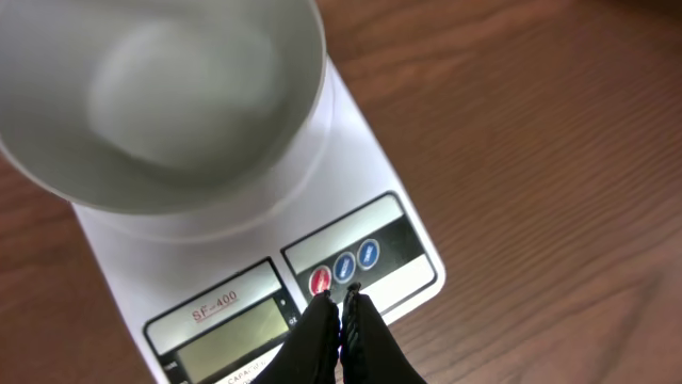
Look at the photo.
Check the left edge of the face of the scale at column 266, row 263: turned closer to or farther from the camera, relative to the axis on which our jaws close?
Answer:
Closer
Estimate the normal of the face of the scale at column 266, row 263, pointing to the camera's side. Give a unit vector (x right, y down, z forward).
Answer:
(0.14, -0.10, -0.98)
